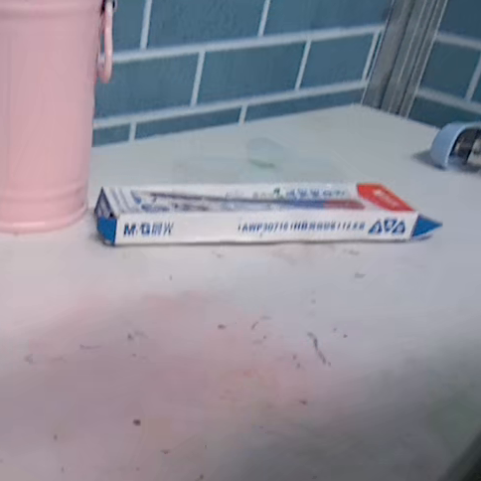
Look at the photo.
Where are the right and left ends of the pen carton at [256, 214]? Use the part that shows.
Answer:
[442, 210] and [94, 217]
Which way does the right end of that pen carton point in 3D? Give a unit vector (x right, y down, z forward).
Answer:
(0.92, 0.04, 0.39)
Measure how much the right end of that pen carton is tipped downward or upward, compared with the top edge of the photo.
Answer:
1 degree up
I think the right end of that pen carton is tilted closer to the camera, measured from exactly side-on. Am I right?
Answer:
No
